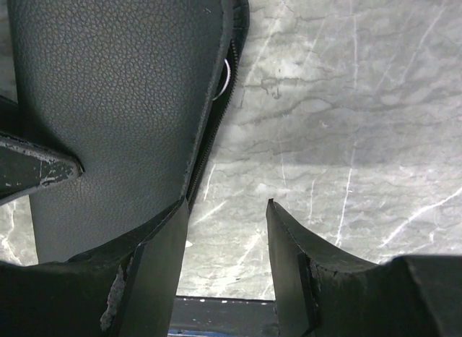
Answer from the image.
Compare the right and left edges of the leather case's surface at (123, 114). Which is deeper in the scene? Left
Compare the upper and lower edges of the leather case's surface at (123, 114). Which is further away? Lower
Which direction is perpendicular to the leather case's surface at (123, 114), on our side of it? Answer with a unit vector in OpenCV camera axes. (-0.07, 0.49, -0.87)
